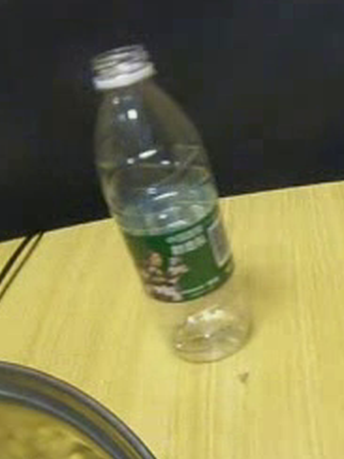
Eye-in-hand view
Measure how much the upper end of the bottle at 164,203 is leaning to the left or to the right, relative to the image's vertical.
18° to the left
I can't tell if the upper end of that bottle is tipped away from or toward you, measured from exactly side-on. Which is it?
toward me
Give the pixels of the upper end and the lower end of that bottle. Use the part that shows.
115,48 and 218,359
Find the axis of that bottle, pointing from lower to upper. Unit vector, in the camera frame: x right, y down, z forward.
x=-0.28, y=-0.90, z=-0.34
